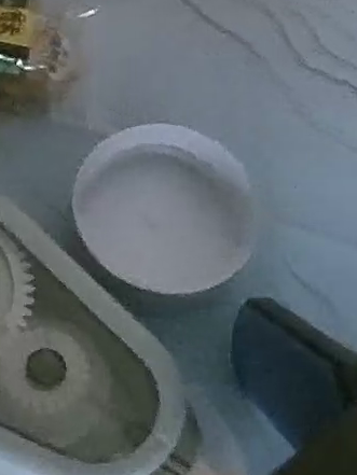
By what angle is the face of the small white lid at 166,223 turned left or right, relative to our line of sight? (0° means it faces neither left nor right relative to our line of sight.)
11° right

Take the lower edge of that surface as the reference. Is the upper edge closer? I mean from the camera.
No

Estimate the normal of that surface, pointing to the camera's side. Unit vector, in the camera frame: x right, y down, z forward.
(0.18, -0.49, -0.86)

